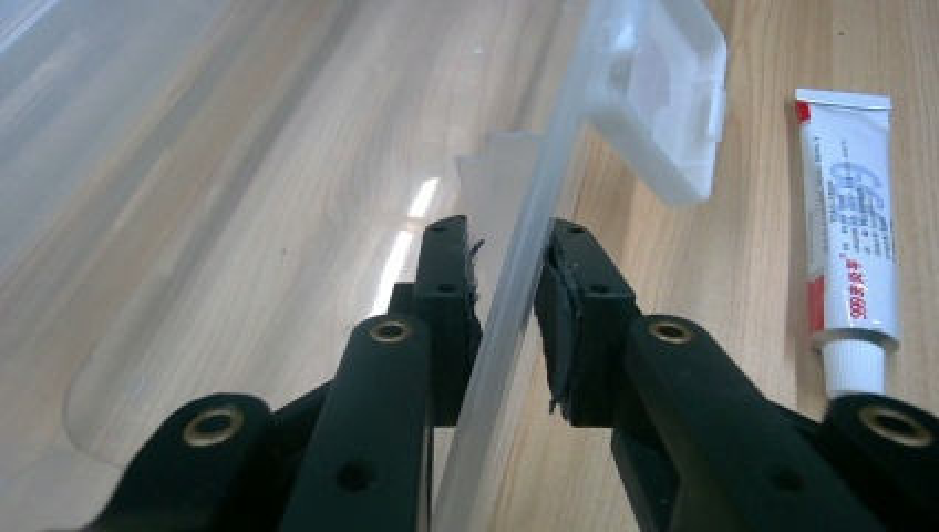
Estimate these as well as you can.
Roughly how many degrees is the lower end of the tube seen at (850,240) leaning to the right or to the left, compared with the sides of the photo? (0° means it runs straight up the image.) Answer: 2° to the right
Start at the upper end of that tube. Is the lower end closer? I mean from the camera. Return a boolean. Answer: true
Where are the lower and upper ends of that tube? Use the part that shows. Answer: (857,400) and (843,79)
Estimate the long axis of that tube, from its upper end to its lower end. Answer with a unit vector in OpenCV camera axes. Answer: x=-0.34, y=0.82, z=-0.46
